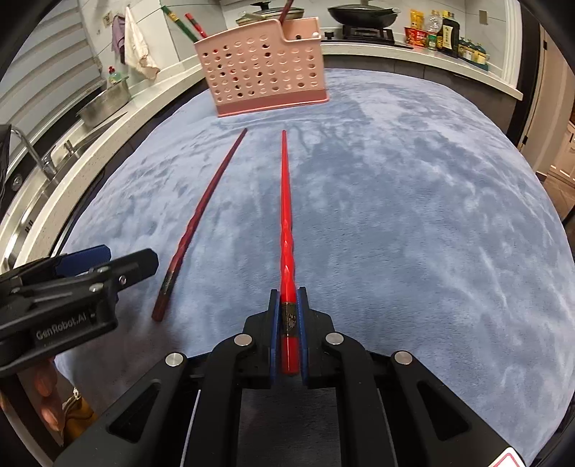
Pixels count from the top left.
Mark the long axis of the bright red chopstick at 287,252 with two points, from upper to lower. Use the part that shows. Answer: 283,130 and 290,374
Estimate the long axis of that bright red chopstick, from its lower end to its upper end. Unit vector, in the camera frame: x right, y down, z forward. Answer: x=-0.02, y=-0.78, z=0.63
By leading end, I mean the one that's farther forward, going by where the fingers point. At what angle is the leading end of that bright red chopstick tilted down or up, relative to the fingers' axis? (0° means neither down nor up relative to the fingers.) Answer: Up by 38 degrees.
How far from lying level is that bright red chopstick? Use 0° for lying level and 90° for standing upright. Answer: 3 degrees.
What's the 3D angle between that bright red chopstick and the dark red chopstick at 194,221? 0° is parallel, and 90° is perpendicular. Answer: 12 degrees.
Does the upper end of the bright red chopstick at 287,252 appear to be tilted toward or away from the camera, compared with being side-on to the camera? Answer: Away from the camera.
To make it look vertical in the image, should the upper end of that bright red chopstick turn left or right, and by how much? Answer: Turn it right by 2 degrees.
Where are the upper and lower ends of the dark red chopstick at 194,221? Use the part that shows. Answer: 246,128 and 155,321
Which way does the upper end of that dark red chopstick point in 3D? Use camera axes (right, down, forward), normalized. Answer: x=0.17, y=-0.82, z=0.55
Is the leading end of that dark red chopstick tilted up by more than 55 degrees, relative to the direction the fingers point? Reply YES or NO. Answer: NO
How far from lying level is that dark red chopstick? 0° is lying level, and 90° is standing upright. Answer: 0 degrees.
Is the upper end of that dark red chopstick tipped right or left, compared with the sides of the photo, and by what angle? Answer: Right by 25 degrees.
